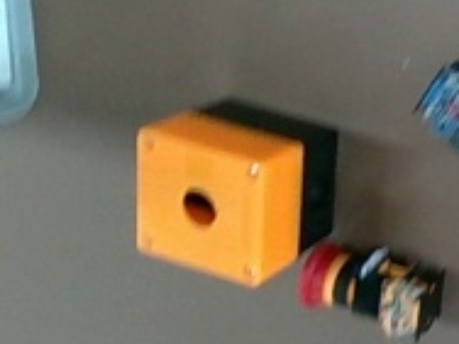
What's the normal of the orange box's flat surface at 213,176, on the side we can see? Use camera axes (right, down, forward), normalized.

(-0.63, 0.33, -0.70)

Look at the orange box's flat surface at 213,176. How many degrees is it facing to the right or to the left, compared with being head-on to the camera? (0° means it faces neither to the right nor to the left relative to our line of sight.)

43 deg to the left.

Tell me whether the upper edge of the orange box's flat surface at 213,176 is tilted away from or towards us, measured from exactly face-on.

Towards us.

